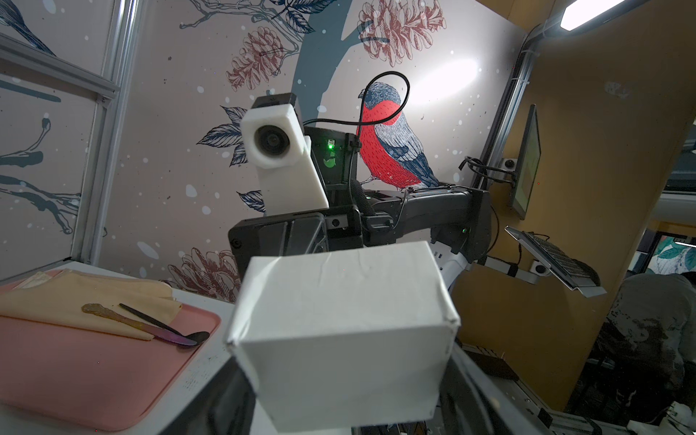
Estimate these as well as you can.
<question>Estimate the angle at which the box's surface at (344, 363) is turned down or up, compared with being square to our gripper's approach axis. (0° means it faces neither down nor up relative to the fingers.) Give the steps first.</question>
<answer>Normal (right, down, forward): (0.05, 0.51, -0.86)
Fingers: (-0.01, -0.47, 0.88)
Result: 3 degrees down</answer>
